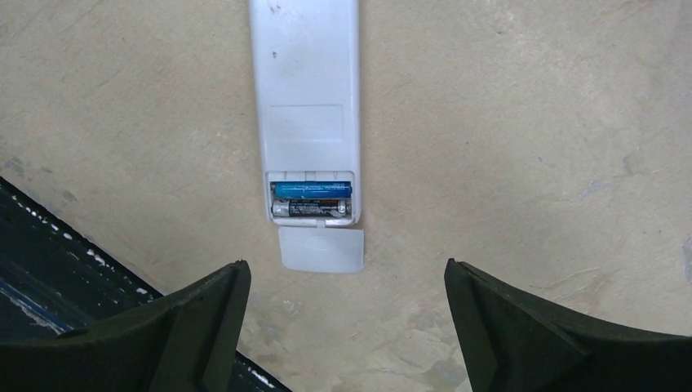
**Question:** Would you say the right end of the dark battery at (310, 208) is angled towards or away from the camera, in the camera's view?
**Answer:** towards

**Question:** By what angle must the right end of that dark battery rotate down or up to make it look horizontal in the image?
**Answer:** 0 degrees

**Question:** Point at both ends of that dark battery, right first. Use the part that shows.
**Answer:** (348, 209) and (272, 208)

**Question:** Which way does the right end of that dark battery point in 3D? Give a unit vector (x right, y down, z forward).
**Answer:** [0.99, 0.00, -0.12]

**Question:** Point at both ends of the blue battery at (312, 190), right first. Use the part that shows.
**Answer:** (351, 190) and (272, 190)

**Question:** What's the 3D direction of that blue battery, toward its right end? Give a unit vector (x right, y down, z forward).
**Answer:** [1.00, 0.00, -0.07]

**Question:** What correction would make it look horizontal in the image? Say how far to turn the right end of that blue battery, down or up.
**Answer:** 0 degrees

